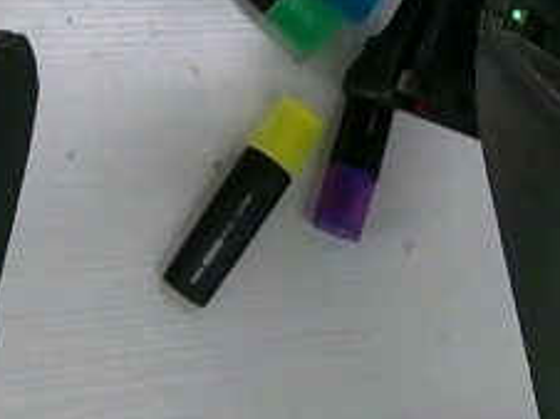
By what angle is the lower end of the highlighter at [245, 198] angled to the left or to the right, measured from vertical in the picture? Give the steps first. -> Ends: lower [180, 294]; upper [306, 107]
Result: left by 34 deg
